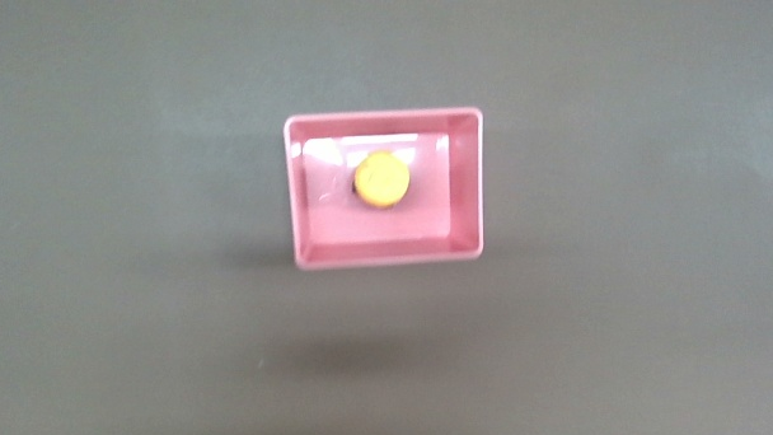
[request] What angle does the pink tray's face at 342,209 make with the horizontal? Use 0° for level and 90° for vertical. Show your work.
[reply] Normal (right, down, forward): x=0.13, y=0.08, z=-0.99
Up: x=0.12, y=0.04, z=-0.99
Result: 2°.
